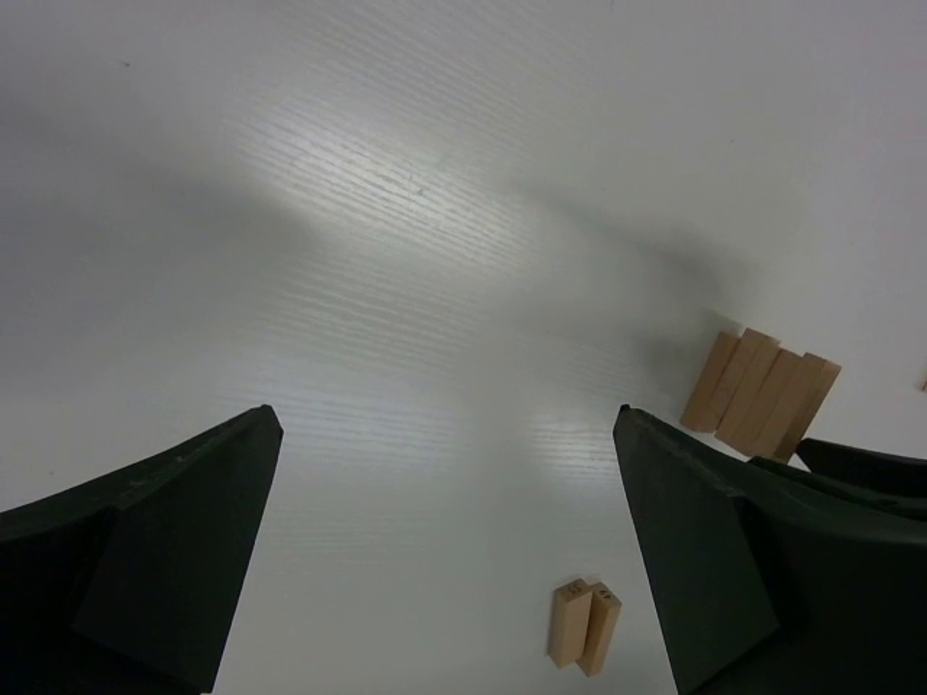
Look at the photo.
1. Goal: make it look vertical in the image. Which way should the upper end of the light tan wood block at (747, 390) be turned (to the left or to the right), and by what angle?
Turn it to the left by 27°
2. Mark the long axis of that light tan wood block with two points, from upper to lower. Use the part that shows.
(774, 338) and (721, 441)
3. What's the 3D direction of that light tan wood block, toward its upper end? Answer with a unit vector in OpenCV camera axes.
x=0.34, y=-0.91, z=-0.23
